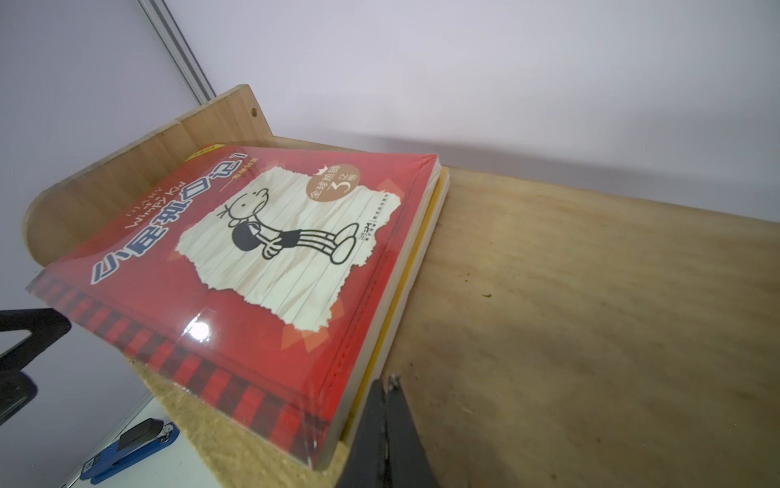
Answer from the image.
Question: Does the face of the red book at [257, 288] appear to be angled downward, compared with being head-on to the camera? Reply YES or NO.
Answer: NO

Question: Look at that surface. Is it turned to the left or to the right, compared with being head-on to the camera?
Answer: left

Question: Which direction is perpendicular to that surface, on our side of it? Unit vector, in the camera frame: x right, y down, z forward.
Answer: [-0.17, -0.67, -0.72]

